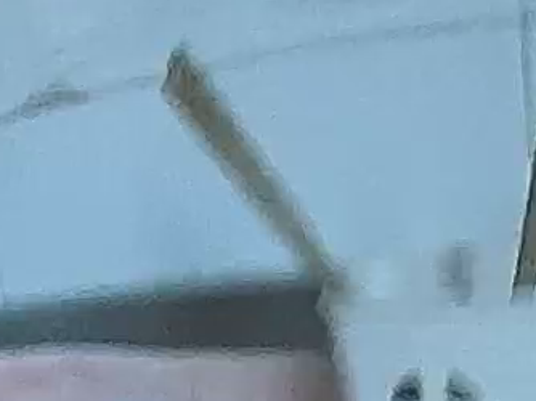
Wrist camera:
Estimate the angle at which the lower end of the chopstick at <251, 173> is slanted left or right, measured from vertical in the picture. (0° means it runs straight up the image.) Right by 37°
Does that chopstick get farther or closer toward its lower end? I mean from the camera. Farther
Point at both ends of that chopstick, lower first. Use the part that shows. <338, 289> and <165, 58>
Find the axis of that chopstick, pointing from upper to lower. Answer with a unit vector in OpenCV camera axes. x=0.58, y=0.76, z=0.29
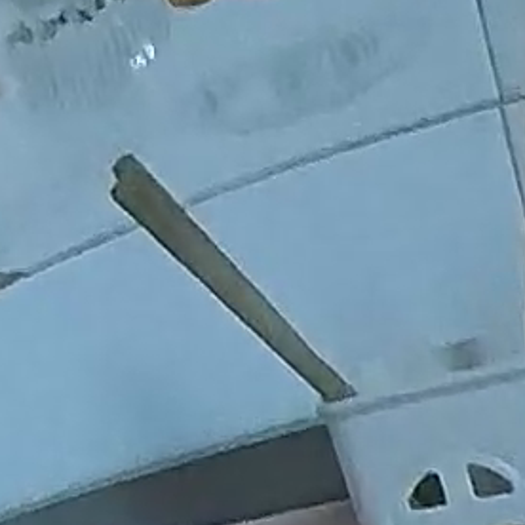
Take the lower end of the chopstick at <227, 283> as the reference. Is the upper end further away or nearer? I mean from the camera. Nearer
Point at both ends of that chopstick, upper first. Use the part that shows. <110, 164> and <344, 404>
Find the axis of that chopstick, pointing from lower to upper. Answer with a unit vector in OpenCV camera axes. x=-0.66, y=-0.72, z=-0.21
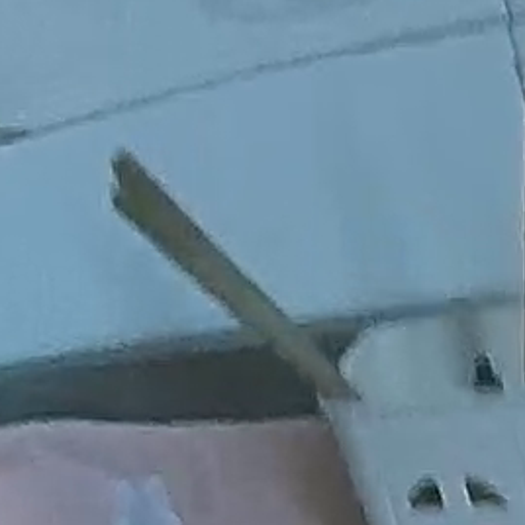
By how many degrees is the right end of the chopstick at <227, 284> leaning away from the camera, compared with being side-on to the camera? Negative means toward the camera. 20
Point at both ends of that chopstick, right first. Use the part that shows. <351, 400> and <104, 168>
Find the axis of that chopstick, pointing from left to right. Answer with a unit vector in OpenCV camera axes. x=0.68, y=0.65, z=0.35
